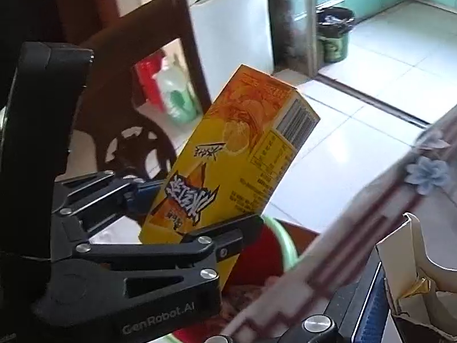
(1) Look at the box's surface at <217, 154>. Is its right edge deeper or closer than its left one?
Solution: closer
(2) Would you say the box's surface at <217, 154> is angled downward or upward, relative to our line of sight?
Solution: up
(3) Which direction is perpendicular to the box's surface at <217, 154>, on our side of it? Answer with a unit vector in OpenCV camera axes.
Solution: [-0.59, -0.36, -0.73]
